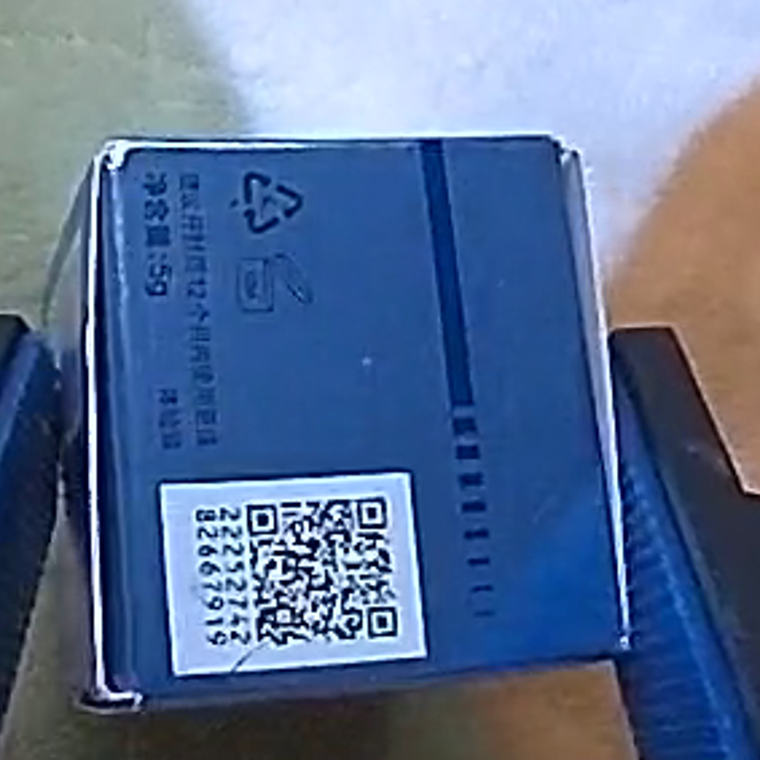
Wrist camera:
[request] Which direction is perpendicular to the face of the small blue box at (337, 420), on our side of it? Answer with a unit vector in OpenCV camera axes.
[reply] [0.24, -0.20, -0.95]
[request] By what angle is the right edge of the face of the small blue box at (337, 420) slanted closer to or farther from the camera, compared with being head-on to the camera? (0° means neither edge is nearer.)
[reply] farther by 12°
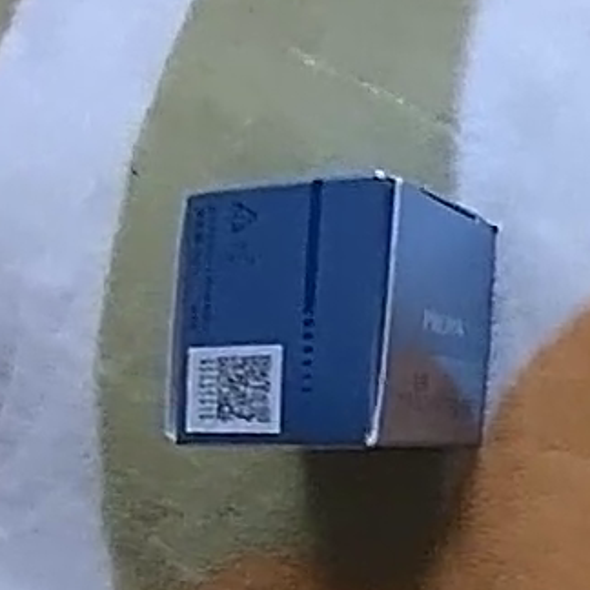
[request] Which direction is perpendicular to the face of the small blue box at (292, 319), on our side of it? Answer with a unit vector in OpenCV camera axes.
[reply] [-0.53, -0.12, -0.84]
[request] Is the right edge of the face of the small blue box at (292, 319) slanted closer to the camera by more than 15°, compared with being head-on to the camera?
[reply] yes
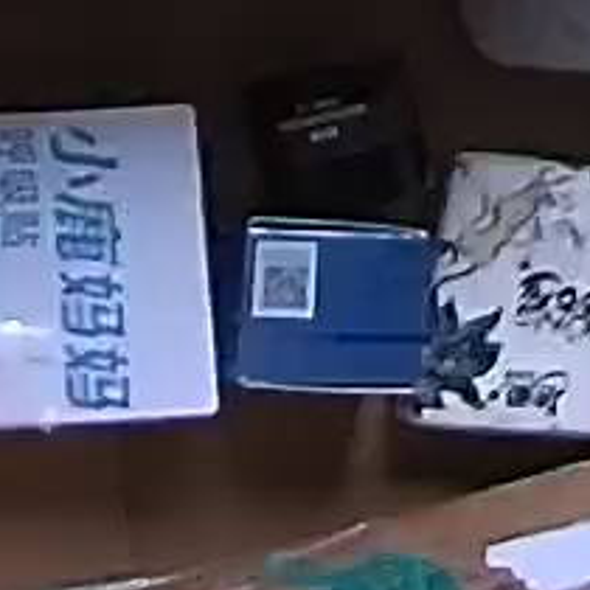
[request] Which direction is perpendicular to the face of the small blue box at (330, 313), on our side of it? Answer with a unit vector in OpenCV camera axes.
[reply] [0.26, 0.01, -0.97]
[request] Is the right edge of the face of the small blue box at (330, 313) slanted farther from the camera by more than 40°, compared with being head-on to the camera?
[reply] no
